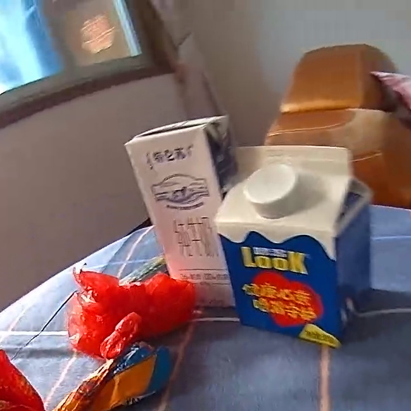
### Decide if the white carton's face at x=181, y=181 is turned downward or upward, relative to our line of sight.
Downward

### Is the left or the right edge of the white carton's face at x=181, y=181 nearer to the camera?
The right edge

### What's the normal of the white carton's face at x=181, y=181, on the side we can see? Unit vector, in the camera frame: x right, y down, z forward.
x=-0.39, y=0.39, z=-0.84

